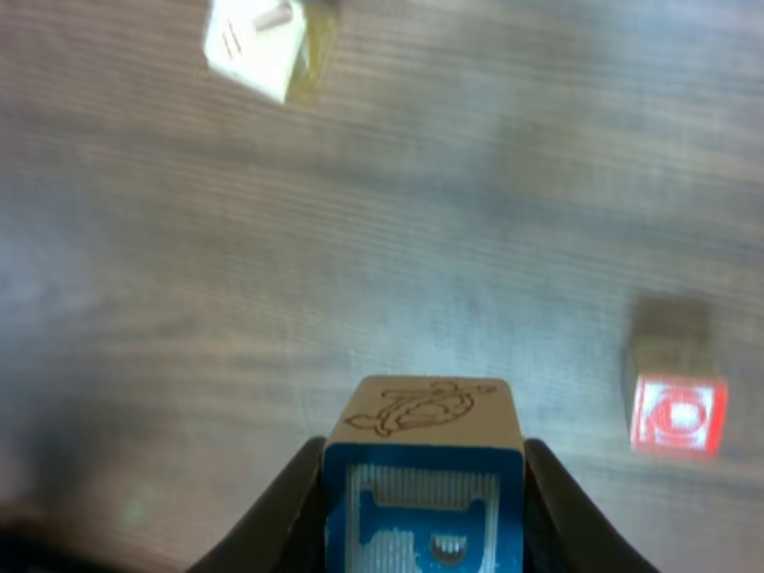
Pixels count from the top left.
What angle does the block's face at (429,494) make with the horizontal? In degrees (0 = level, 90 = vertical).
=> 24°
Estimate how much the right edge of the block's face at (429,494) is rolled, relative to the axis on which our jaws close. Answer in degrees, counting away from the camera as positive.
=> -5
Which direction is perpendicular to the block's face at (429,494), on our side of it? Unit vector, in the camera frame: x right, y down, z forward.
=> (-0.17, 0.04, -0.99)
